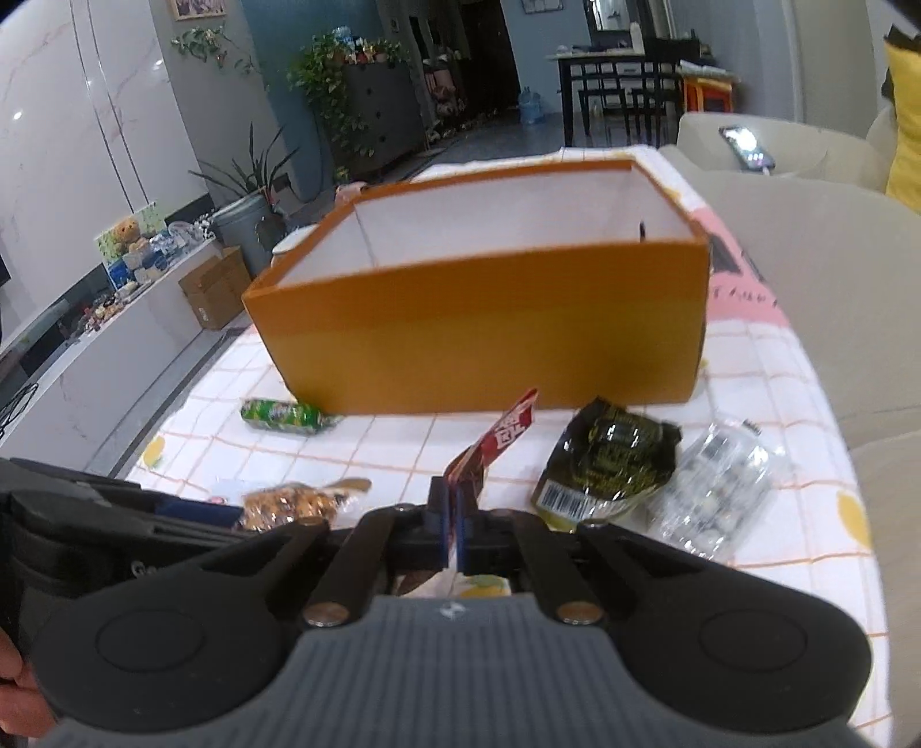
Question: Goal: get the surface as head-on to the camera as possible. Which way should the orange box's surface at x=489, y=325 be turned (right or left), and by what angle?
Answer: Turn it right by 8°.

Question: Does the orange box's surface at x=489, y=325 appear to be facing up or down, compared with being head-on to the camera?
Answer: Down.

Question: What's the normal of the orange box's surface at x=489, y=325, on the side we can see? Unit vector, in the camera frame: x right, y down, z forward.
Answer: [-0.17, 0.64, -0.75]

